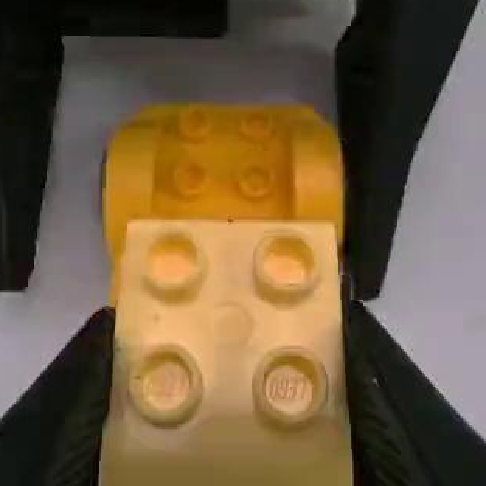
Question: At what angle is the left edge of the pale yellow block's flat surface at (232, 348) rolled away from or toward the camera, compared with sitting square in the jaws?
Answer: 0 degrees

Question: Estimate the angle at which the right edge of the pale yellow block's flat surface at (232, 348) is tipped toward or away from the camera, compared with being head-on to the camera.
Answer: 0 degrees

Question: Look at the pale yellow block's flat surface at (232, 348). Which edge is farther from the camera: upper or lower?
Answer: upper

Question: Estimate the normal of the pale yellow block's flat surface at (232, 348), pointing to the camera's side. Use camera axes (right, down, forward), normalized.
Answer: x=0.01, y=-0.31, z=-0.95

